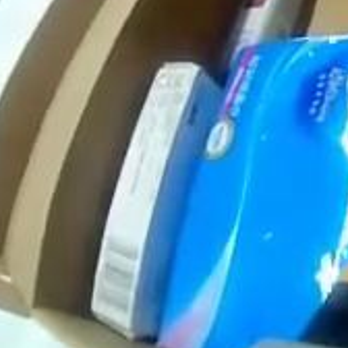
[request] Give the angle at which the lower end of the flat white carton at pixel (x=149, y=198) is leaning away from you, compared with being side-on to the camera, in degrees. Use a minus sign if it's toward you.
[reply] -9
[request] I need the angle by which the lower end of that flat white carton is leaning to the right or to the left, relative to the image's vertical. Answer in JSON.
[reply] {"direction": "left", "degrees": 13}
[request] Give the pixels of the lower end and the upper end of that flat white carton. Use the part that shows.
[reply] (x=126, y=337) and (x=191, y=61)
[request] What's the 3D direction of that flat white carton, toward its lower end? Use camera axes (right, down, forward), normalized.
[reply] x=-0.29, y=0.93, z=-0.22
